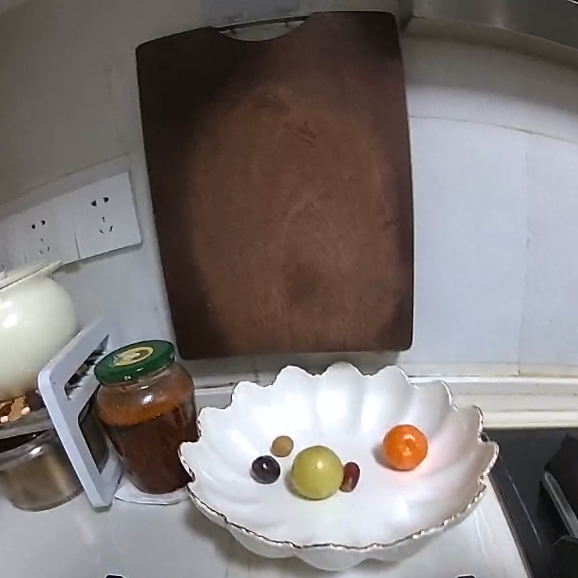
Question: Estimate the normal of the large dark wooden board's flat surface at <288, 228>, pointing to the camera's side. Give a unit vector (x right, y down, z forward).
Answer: x=-0.09, y=0.23, z=-0.97

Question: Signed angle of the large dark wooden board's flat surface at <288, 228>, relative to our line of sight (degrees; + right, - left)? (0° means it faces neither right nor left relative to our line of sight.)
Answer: -5

